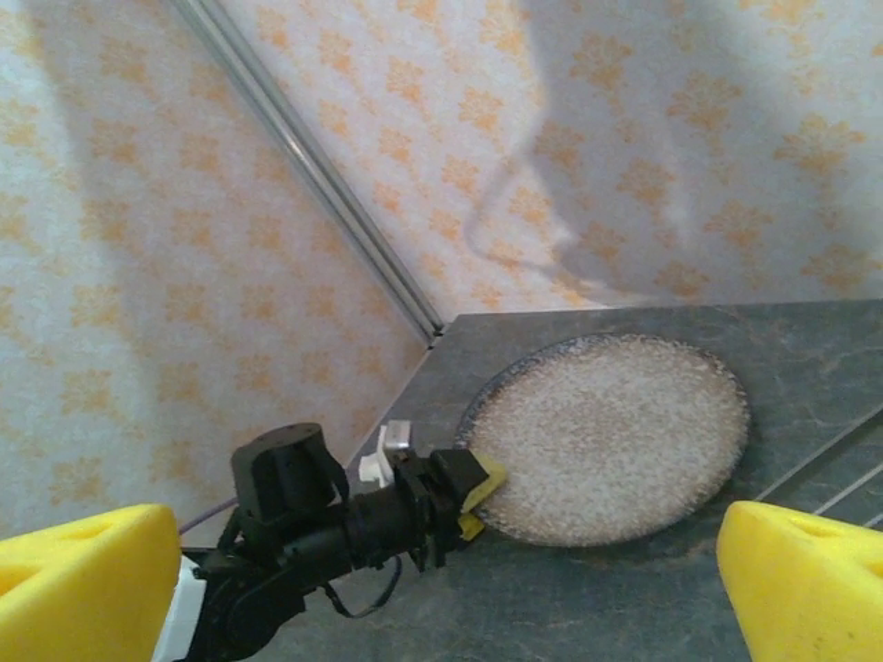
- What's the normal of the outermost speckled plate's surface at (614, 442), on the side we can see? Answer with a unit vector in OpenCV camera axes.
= (-0.51, -0.72, -0.47)
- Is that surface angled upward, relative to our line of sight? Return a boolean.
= True
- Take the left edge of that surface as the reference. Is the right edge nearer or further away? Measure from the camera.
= Nearer
